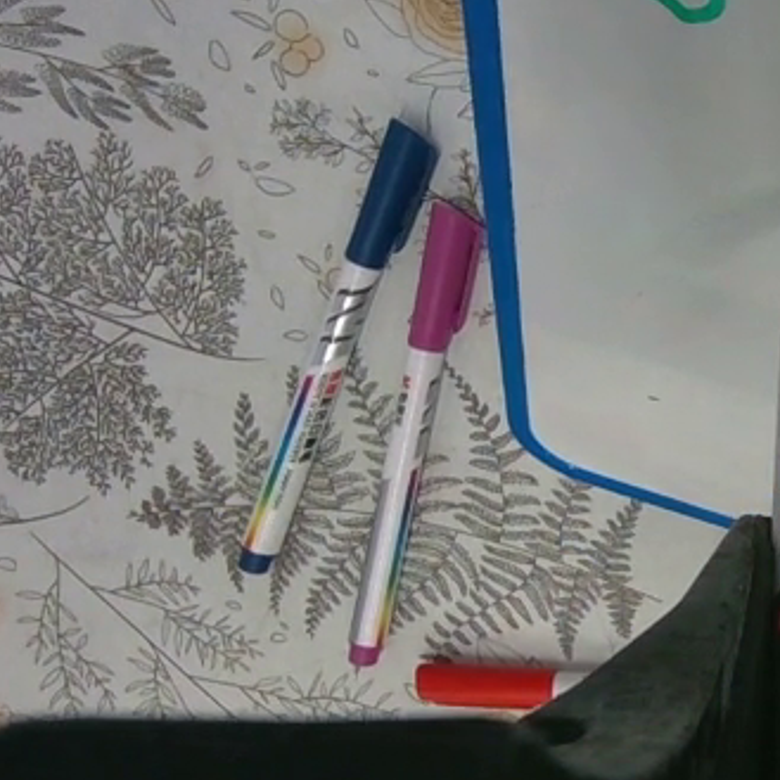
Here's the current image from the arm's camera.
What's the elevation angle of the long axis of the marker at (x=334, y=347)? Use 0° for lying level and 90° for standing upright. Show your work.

Ends: upper (x=417, y=130); lower (x=249, y=573)
Axis, lower to upper (right, down, forward): x=0.33, y=-0.90, z=-0.27
Up: x=-0.39, y=0.13, z=-0.91
Result: 0°

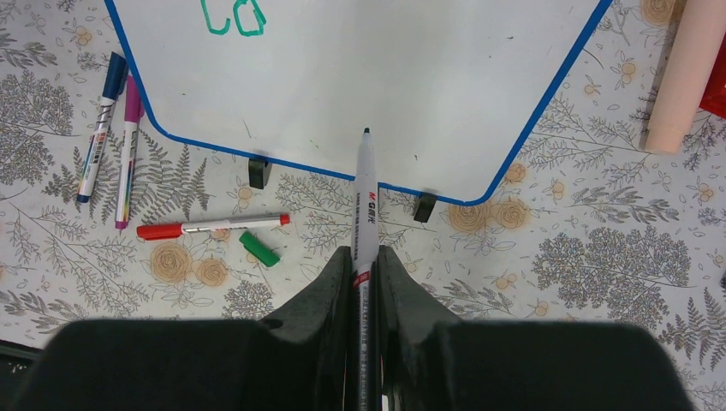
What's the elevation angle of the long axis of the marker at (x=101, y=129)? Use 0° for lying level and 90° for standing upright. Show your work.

Ends: upper (x=121, y=55); lower (x=81, y=202)
Axis, lower to upper (right, down, forward): x=0.29, y=-0.96, z=-0.03
Up: x=0.00, y=0.03, z=-1.00
Result: 0°

